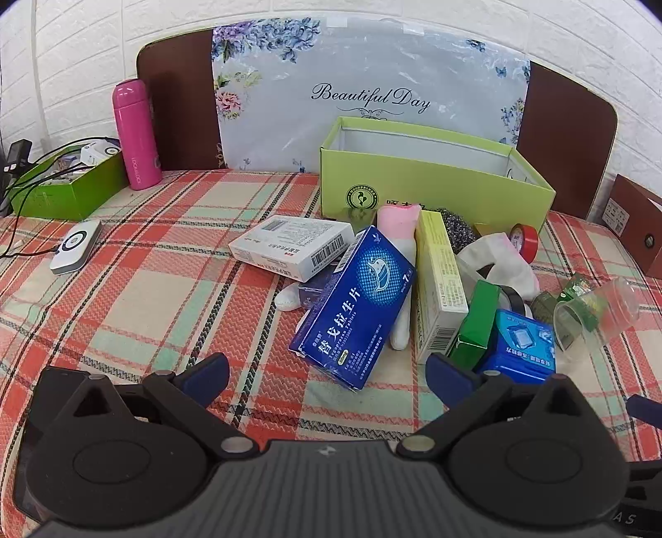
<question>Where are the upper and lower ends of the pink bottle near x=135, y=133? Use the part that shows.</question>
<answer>x=127, y=79 and x=147, y=188</answer>
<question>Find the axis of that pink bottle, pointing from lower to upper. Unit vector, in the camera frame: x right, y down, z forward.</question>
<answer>x=0.01, y=-0.80, z=-0.61</answer>
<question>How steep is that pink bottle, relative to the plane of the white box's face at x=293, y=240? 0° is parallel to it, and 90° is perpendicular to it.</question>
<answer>75 deg</answer>
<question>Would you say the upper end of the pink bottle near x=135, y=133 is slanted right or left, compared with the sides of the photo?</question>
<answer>Left</answer>
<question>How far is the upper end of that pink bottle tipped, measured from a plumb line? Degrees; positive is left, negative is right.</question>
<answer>-1</answer>
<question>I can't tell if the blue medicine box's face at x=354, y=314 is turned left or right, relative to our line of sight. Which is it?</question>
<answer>Right</answer>
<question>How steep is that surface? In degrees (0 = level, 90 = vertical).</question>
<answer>43 deg</answer>
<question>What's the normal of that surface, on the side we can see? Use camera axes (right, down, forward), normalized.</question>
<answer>x=0.51, y=-0.20, z=-0.84</answer>
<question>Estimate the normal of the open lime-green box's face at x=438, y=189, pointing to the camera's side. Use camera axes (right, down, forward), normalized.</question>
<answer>x=-0.15, y=0.66, z=-0.73</answer>
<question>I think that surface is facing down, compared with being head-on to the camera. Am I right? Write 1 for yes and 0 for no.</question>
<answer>1</answer>
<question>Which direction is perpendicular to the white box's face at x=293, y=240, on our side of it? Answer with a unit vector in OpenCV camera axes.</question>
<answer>x=-0.25, y=-0.81, z=-0.53</answer>
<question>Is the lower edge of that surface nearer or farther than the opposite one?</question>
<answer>Nearer</answer>
